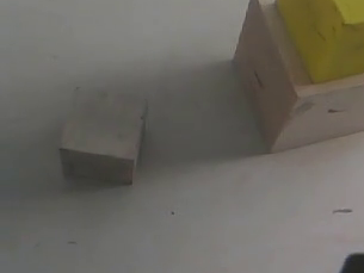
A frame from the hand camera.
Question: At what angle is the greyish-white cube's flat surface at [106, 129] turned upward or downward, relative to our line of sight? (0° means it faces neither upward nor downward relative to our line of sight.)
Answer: 26 deg up

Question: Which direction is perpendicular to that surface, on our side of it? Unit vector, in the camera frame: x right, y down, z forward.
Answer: x=0.08, y=-0.43, z=-0.90

